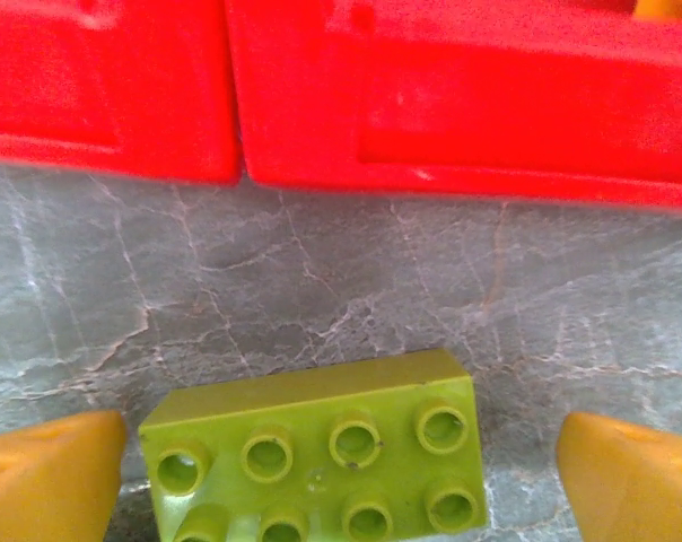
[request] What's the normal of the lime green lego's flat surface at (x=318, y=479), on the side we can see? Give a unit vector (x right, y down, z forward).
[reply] x=0.04, y=0.09, z=-0.99
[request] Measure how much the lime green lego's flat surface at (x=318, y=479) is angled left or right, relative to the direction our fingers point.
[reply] 2° right
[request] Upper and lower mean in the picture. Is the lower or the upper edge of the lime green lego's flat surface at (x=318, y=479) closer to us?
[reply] upper
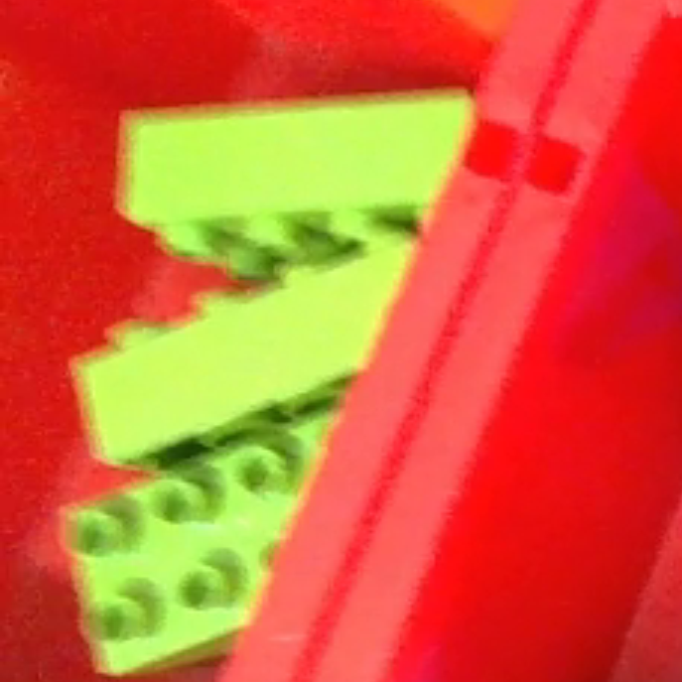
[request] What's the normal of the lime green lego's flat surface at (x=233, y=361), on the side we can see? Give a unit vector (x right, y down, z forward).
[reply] x=-0.51, y=-0.17, z=-0.84
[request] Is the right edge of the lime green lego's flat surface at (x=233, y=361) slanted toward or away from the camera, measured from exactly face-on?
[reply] toward
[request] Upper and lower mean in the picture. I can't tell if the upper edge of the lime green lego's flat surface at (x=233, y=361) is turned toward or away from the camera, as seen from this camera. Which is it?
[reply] away
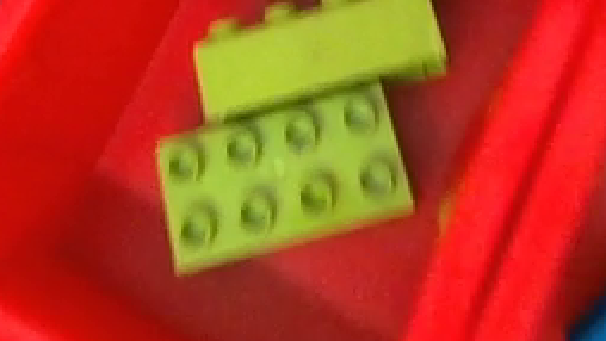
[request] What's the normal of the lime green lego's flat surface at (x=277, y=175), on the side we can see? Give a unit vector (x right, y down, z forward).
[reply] x=-0.18, y=0.01, z=-0.98
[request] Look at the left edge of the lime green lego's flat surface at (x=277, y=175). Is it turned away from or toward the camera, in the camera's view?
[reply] away
